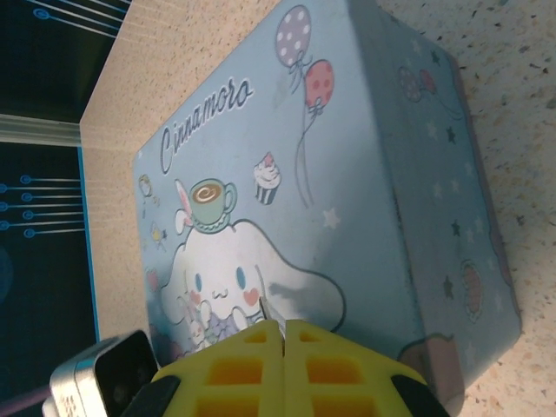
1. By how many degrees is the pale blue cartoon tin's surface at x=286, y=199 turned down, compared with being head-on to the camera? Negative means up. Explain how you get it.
Normal (right, down, forward): (-0.73, 0.01, -0.68)
Result: -1
